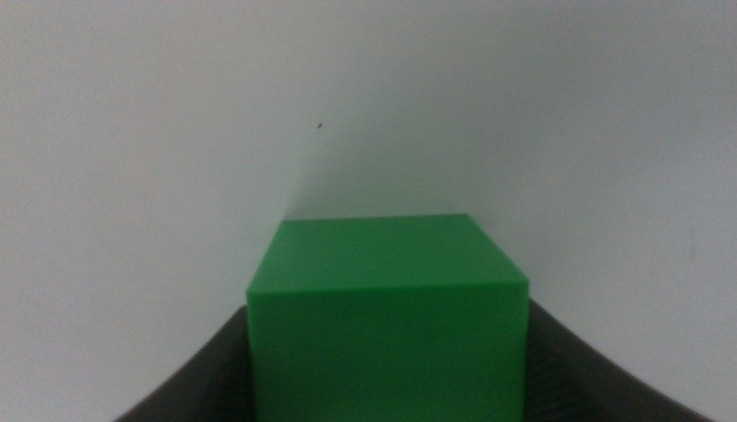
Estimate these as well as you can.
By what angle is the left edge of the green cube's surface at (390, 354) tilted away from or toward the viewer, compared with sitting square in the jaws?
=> 3 deg toward the viewer
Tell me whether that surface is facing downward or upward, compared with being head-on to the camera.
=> Downward
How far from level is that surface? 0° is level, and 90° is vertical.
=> 1 deg
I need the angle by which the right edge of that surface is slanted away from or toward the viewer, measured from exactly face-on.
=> 6 deg away from the viewer
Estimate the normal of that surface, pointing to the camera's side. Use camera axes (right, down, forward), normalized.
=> [0.05, 0.18, -0.98]
